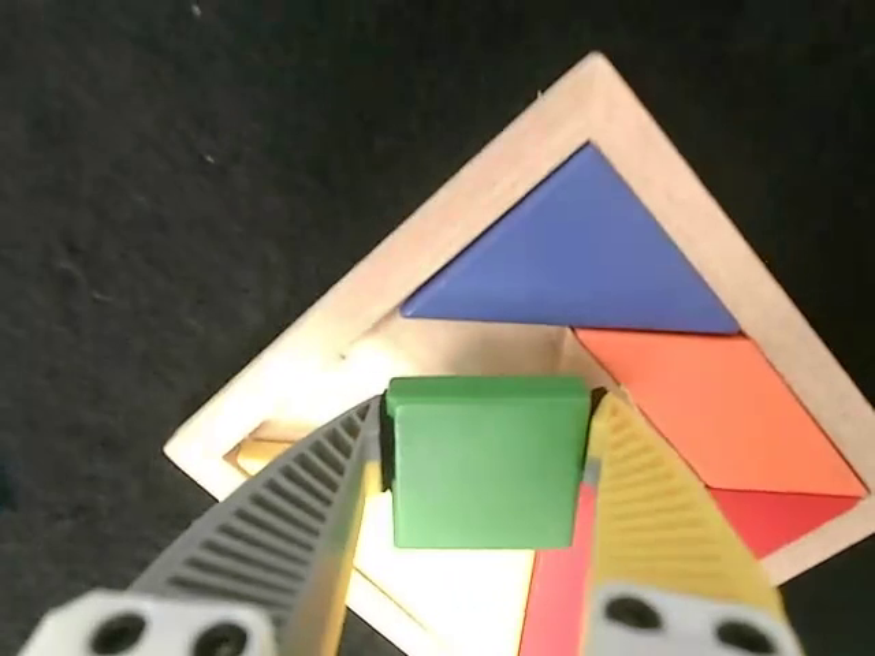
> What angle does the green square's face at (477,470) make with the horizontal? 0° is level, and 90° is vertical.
3 deg
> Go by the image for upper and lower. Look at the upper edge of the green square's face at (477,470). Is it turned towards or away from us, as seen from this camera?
towards us
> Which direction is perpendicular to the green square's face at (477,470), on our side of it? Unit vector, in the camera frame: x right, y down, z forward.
x=0.03, y=0.38, z=-0.92
